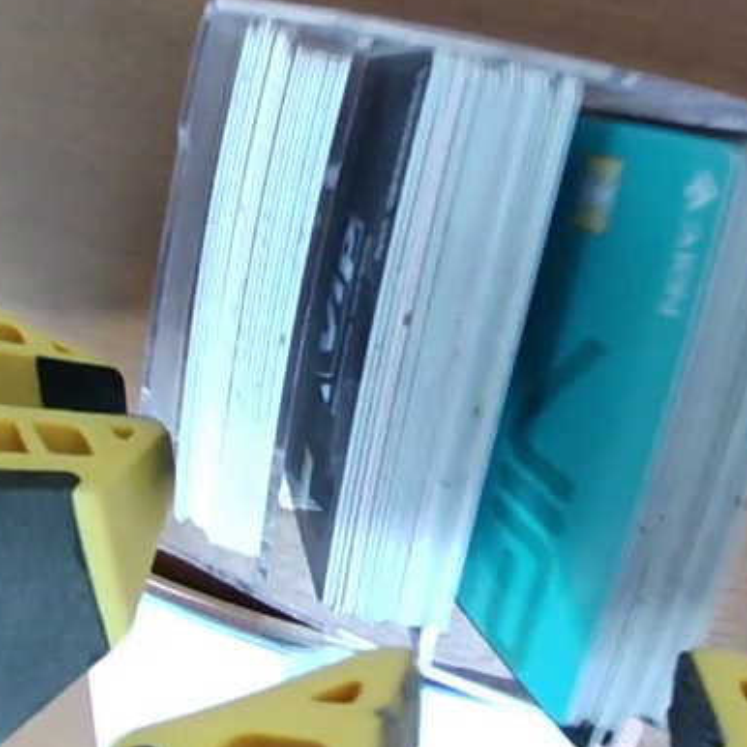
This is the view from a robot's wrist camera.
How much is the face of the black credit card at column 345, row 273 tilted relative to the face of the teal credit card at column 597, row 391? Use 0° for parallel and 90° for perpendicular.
2 degrees

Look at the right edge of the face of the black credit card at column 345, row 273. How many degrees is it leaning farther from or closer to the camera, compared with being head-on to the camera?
closer by 64 degrees

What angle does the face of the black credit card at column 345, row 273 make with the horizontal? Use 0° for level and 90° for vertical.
47 degrees

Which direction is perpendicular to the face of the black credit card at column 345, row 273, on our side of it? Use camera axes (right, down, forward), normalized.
[-0.88, -0.03, -0.48]

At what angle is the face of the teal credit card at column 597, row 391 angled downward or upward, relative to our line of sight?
up by 1 degree

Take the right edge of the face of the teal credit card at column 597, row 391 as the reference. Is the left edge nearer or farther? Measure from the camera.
farther

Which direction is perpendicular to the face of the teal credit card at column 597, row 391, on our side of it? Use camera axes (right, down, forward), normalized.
[-0.89, -0.04, -0.45]

